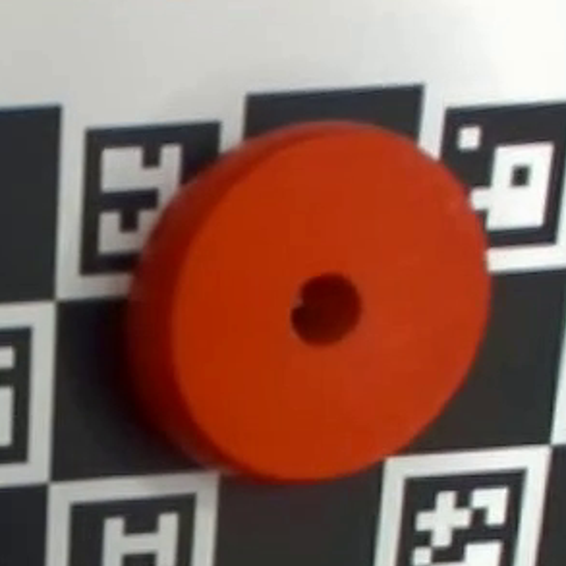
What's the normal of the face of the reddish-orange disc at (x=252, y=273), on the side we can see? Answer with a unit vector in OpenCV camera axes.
[0.51, 0.04, -0.86]
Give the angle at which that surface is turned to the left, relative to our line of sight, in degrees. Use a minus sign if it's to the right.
-30
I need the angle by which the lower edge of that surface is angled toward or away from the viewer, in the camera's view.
away from the viewer by 2°
